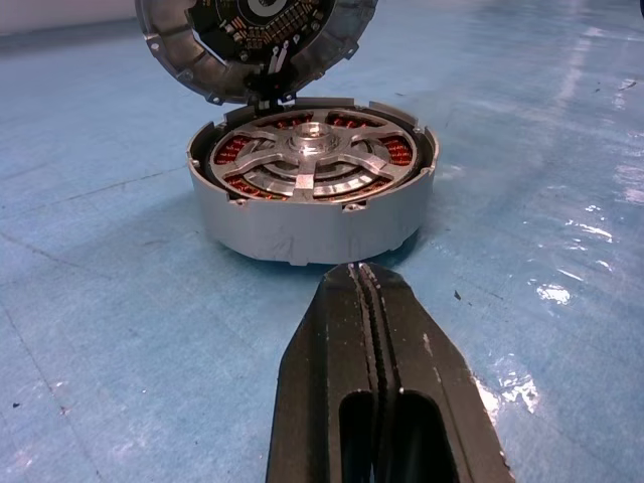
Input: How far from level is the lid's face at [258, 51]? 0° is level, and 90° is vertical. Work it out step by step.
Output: Normal (right, down, forward): (0.52, 0.66, -0.54)
Up: (-0.01, -0.78, -0.62)
Result: 80°
